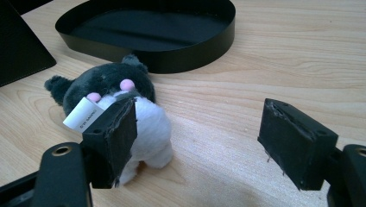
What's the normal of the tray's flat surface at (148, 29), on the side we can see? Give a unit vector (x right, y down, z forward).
(-0.16, -0.66, -0.74)
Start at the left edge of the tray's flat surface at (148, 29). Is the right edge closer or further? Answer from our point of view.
closer
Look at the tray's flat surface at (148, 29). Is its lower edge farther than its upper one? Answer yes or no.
no
